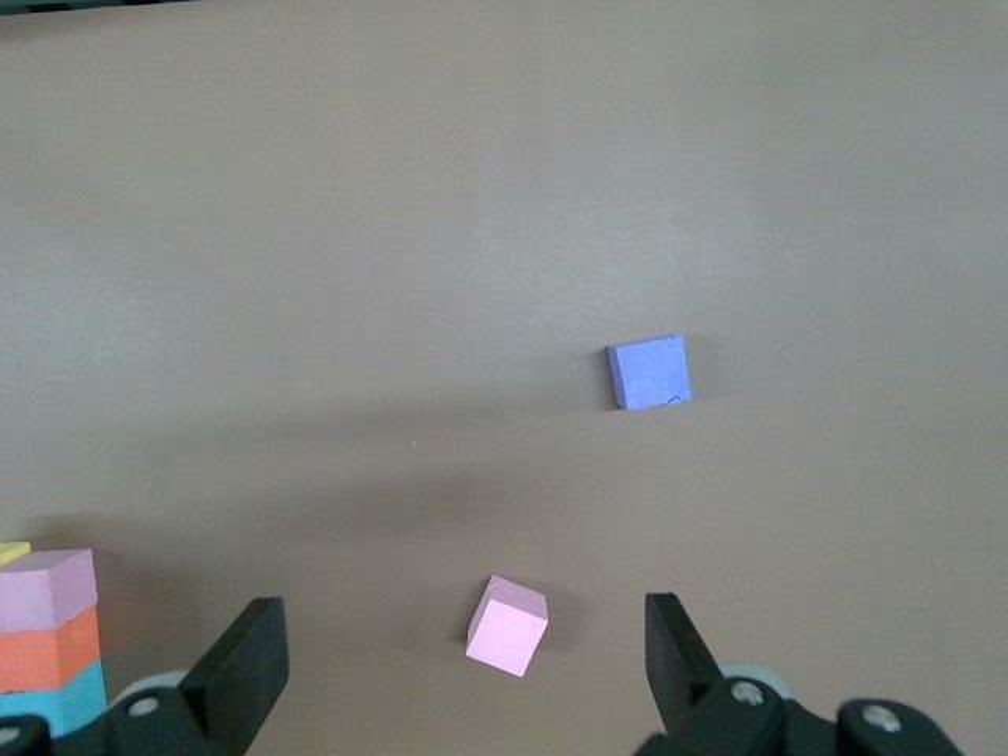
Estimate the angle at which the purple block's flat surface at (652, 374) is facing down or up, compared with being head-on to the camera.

down by 3°

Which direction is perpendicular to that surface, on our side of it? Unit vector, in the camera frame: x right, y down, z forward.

x=-0.03, y=0.06, z=-1.00

